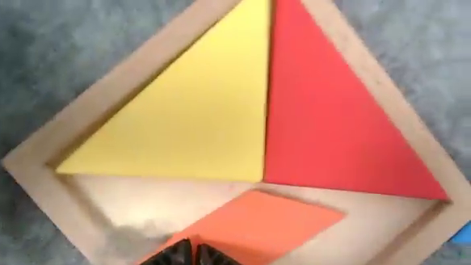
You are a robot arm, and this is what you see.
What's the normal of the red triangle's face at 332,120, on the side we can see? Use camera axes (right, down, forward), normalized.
[0.16, -0.12, -0.98]
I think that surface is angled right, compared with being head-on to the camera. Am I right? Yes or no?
Yes.
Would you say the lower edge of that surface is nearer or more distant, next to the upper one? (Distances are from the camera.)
Nearer.
